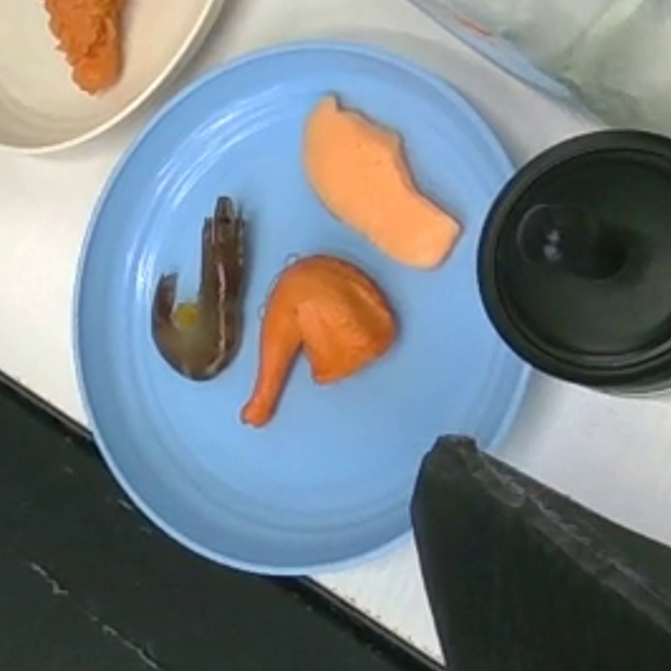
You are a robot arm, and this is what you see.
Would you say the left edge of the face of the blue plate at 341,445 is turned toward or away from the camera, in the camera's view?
away
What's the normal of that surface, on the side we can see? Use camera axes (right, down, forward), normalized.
[-0.48, -0.08, -0.88]
